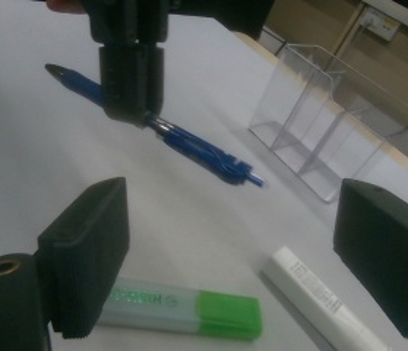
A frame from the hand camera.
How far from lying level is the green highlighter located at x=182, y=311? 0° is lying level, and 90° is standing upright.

1°

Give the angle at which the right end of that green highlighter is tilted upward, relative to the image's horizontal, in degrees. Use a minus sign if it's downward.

-8

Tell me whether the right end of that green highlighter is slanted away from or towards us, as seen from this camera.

Away

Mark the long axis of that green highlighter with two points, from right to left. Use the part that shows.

x=261, y=323 and x=104, y=299

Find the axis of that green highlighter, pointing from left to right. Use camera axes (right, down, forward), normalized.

x=0.94, y=0.24, z=0.23

